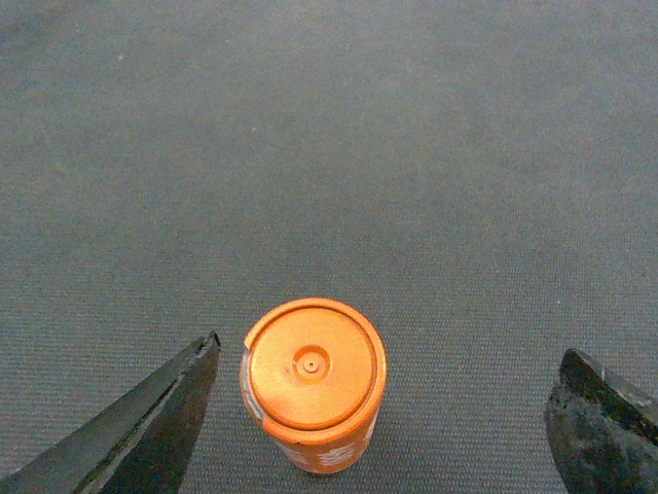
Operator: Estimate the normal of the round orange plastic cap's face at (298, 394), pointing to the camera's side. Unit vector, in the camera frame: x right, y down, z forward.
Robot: x=-0.02, y=-0.59, z=-0.81
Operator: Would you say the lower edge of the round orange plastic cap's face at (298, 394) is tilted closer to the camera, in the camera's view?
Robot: yes
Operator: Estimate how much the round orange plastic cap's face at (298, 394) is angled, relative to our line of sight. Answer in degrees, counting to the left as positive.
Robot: 5
